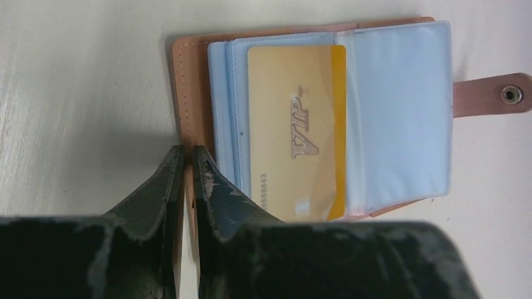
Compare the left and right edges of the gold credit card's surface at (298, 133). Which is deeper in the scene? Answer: Right
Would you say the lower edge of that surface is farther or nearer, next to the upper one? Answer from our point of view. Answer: Farther
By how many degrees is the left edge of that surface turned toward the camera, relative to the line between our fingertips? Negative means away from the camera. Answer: 21
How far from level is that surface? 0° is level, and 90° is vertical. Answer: 2 degrees
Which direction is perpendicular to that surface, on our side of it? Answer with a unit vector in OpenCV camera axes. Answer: x=0.53, y=0.19, z=-0.82
